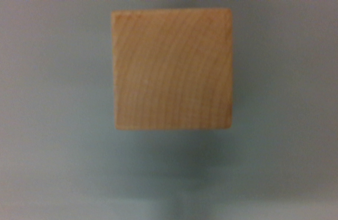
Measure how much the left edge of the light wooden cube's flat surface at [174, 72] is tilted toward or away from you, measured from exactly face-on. toward me by 1 degree
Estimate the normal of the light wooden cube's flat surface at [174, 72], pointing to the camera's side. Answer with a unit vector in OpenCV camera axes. x=0.00, y=0.01, z=-1.00
